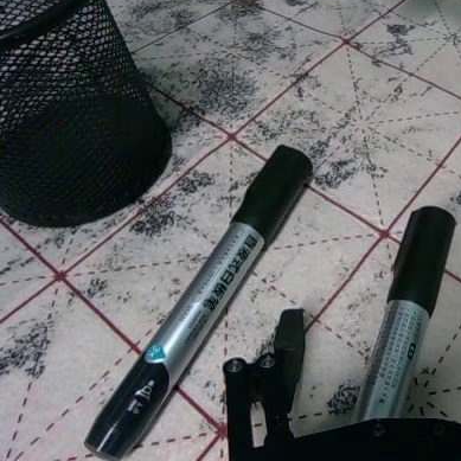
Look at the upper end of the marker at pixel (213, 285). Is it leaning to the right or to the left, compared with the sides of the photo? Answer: right
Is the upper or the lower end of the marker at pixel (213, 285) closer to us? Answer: the lower end
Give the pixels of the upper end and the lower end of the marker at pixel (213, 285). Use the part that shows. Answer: (301, 152) and (100, 455)
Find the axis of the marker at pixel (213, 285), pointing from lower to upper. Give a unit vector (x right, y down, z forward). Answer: [0.52, -0.78, 0.35]
